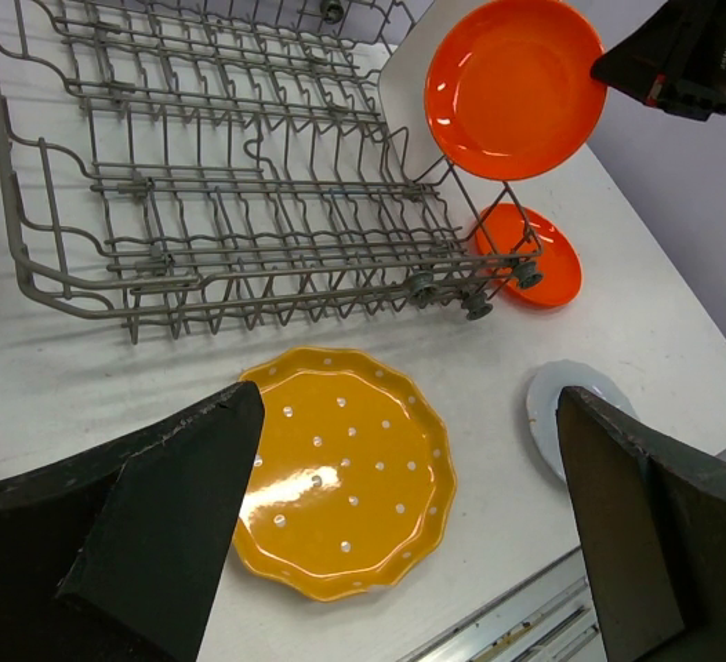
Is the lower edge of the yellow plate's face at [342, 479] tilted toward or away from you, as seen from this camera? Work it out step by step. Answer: Normal (right, down, forward): x=0.33, y=-0.49, z=-0.81
Result: toward me
